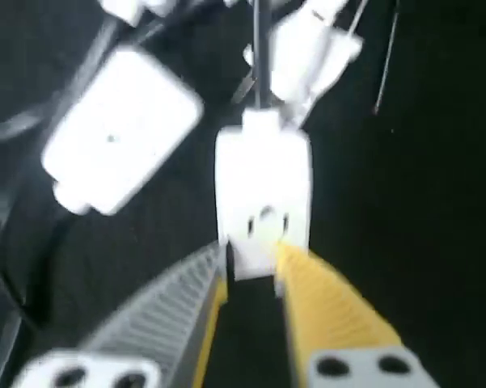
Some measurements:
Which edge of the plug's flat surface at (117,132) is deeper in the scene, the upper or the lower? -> Lower
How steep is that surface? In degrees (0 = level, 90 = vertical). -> 3°
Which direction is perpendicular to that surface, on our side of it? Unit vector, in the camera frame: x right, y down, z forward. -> x=-0.01, y=0.38, z=-0.92
